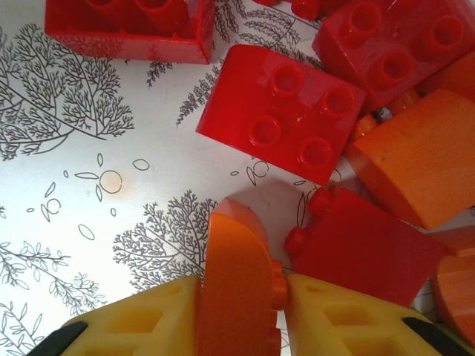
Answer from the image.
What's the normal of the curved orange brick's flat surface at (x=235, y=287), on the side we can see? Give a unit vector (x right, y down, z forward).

[-0.05, 0.06, -1.00]

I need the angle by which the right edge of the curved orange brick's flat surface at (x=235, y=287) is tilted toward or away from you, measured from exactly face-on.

toward by 3°

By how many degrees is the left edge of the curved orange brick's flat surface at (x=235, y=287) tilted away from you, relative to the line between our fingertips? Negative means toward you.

2

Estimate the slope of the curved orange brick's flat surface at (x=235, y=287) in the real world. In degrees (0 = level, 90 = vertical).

1°

